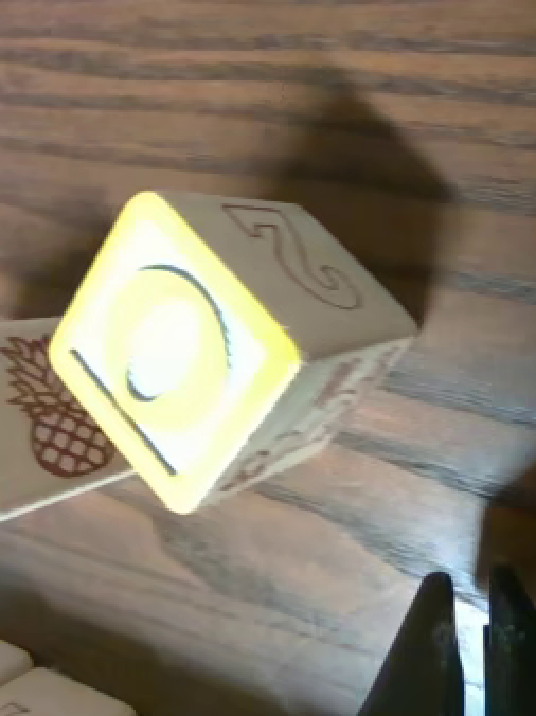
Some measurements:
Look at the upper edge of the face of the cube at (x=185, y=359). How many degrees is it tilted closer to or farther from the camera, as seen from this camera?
closer to the camera by 11 degrees
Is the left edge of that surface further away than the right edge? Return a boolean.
true
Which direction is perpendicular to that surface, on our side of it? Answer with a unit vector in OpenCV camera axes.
(-0.61, 0.13, -0.78)
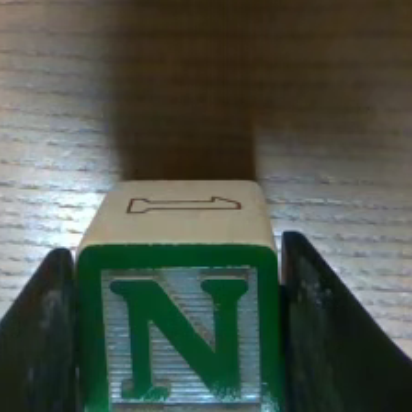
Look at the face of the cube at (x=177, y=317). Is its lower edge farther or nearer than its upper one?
farther
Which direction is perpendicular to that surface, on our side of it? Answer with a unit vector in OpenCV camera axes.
(0.01, 0.17, -0.99)
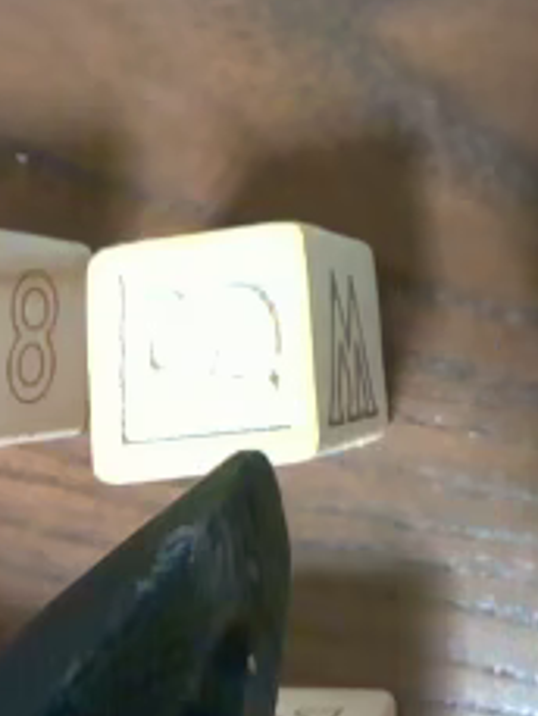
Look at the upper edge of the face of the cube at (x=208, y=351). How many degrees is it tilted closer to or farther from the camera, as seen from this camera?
farther from the camera by 2 degrees
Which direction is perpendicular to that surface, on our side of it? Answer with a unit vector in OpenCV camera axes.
(-0.39, -0.01, -0.92)
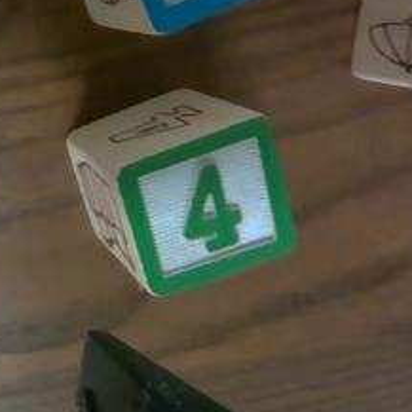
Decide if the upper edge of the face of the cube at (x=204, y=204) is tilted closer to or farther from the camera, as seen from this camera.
closer to the camera
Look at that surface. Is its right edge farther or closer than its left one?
farther
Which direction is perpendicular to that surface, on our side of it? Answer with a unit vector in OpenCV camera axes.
(0.46, 0.32, -0.83)
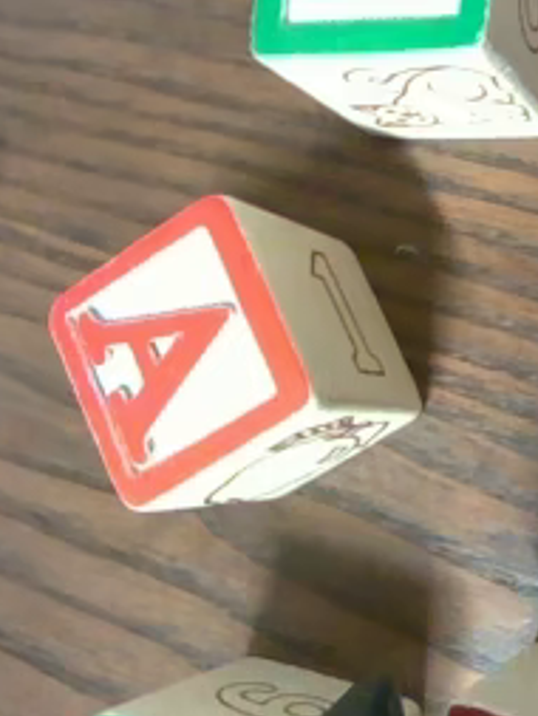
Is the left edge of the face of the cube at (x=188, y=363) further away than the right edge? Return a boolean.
true
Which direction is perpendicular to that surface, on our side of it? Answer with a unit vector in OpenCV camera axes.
(-0.55, -0.08, -0.83)
